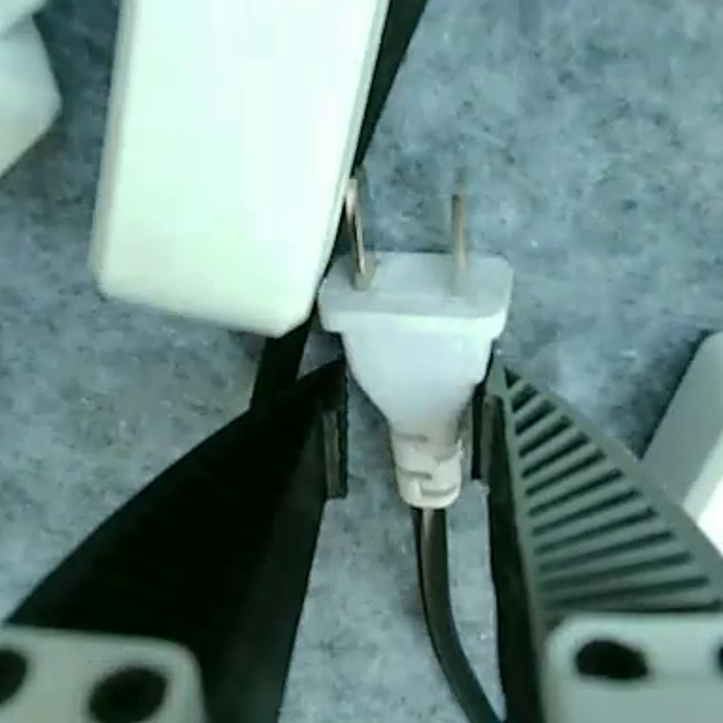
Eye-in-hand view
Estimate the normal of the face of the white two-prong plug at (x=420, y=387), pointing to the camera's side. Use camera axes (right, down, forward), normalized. x=-0.10, y=0.70, z=-0.70
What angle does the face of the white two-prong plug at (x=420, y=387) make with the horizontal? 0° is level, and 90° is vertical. 7°
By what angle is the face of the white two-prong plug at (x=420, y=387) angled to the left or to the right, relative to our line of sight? To the left by 4°
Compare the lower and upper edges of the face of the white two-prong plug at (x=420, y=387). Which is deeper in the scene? The lower edge
